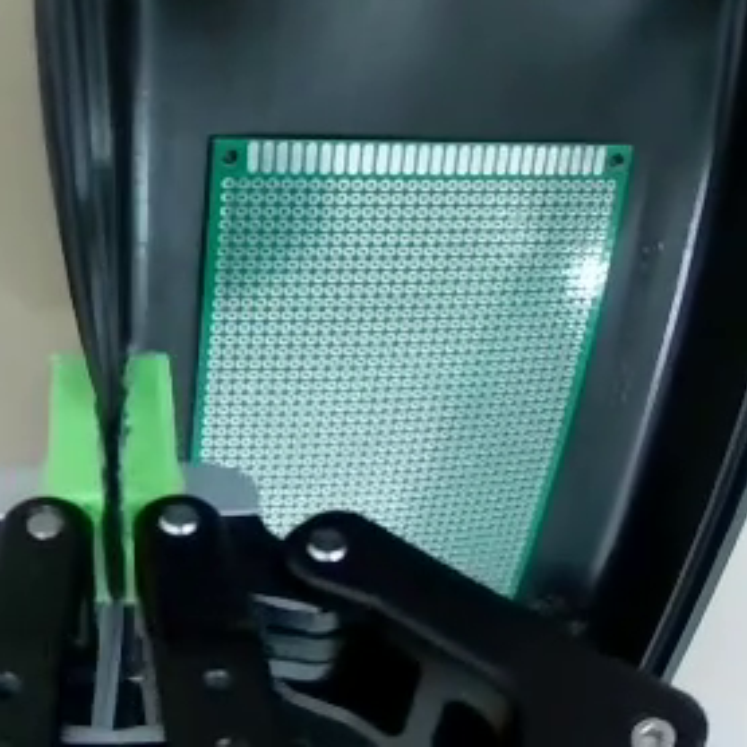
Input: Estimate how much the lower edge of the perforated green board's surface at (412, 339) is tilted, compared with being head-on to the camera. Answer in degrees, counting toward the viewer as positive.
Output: -31
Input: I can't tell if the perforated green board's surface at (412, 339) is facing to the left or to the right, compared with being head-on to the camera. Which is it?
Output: Right
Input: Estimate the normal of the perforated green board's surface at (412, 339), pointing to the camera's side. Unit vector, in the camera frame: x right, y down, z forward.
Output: x=0.24, y=0.52, z=-0.82
